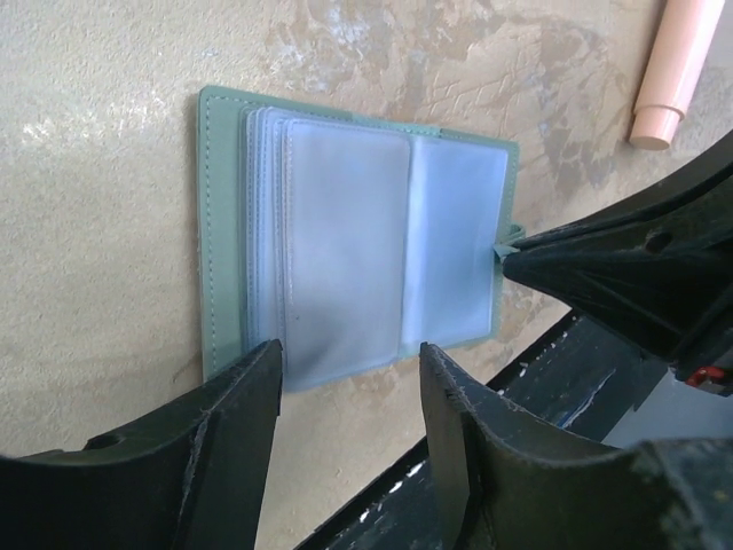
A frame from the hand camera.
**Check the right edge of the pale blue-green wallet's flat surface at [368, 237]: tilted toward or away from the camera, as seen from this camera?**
Away

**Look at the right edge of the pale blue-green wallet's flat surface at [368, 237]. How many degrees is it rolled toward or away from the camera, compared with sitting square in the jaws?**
35 deg away

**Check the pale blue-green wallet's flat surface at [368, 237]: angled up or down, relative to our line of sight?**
Down

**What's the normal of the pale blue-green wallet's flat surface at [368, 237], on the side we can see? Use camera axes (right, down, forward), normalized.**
[0.58, 0.18, -0.80]

